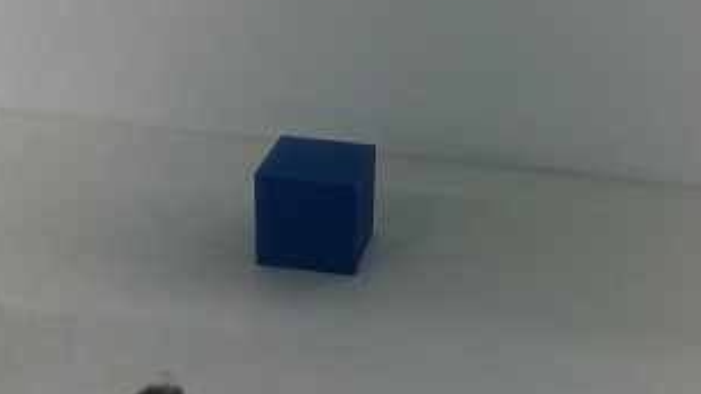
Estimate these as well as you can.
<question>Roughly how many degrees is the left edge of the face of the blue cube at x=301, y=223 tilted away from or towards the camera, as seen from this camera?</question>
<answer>away from the camera by 12 degrees</answer>
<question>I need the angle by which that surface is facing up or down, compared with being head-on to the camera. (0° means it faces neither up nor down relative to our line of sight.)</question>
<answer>down by 29 degrees</answer>
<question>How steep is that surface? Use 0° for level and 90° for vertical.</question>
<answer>87 degrees</answer>
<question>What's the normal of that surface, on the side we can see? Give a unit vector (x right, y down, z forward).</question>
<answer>(-0.15, 0.46, -0.88)</answer>
